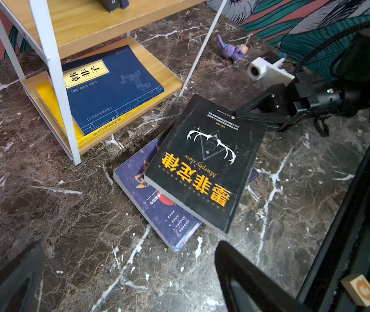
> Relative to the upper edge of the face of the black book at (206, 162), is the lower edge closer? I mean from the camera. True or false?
True
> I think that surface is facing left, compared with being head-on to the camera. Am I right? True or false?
False
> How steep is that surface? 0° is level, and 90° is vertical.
3 deg
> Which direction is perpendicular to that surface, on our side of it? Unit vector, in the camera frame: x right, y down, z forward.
x=0.33, y=-0.43, z=-0.84
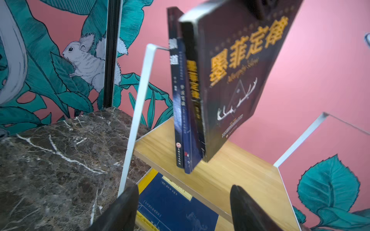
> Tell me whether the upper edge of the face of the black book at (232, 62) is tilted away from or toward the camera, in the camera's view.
Toward the camera
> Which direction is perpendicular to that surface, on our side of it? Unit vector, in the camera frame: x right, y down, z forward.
x=0.60, y=0.54, z=-0.60
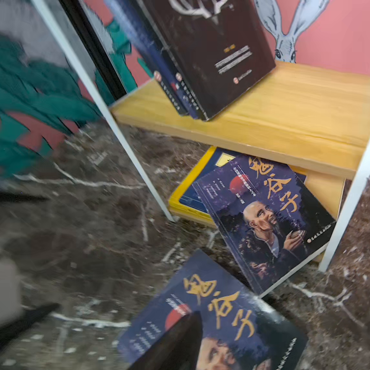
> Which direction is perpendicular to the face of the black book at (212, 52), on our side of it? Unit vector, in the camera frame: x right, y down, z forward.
x=0.47, y=-0.01, z=-0.88
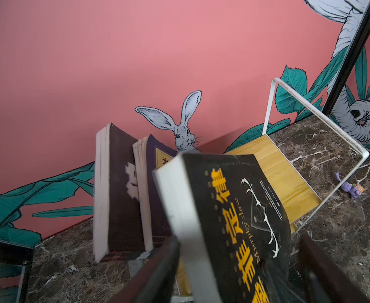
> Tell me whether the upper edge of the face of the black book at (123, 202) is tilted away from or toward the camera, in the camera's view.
Away from the camera
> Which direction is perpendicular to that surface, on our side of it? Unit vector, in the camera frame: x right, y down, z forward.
x=0.75, y=-0.58, z=-0.32
